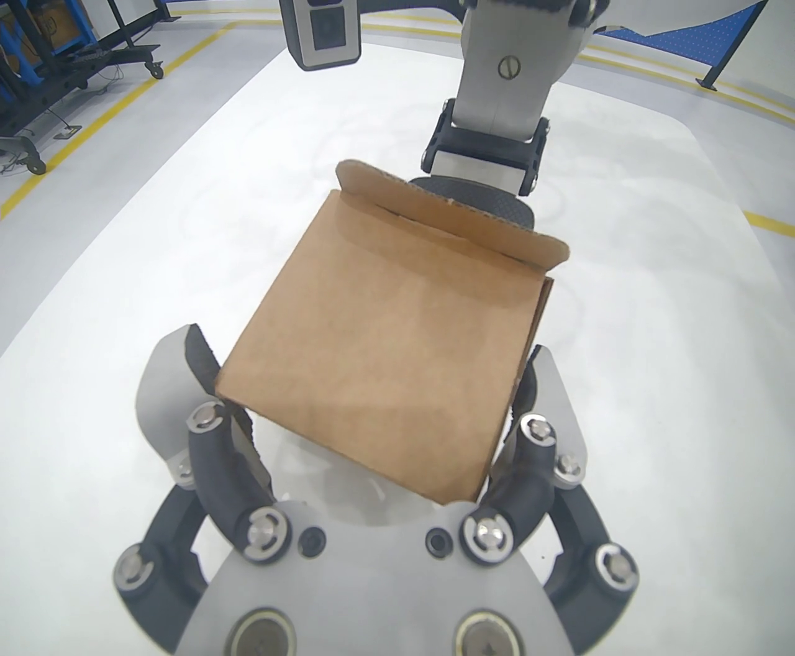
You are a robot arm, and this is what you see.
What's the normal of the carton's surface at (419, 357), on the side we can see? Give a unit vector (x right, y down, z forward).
x=0.16, y=-0.35, z=-0.92
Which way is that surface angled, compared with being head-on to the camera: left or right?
Right
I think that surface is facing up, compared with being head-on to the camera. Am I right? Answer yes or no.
Yes
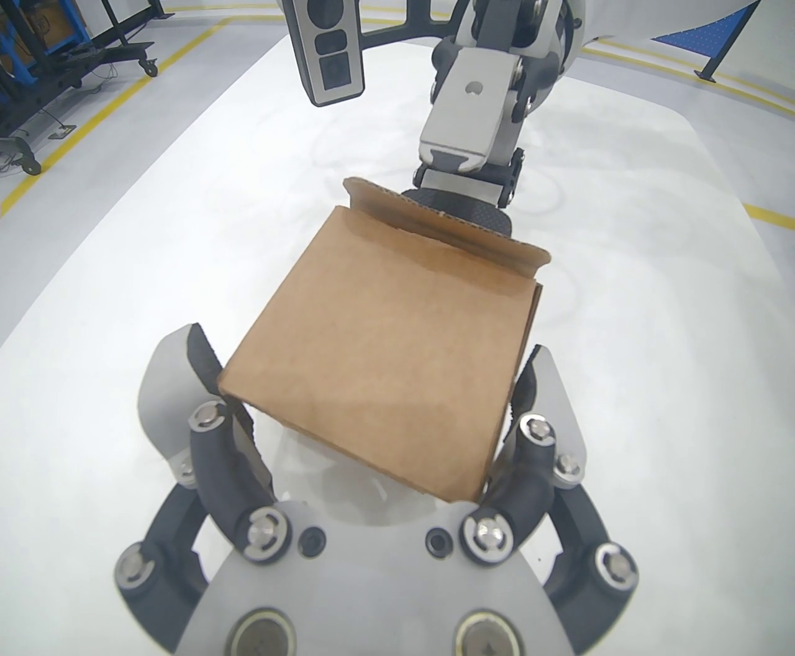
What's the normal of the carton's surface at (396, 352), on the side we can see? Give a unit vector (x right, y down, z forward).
x=0.14, y=-0.45, z=-0.88
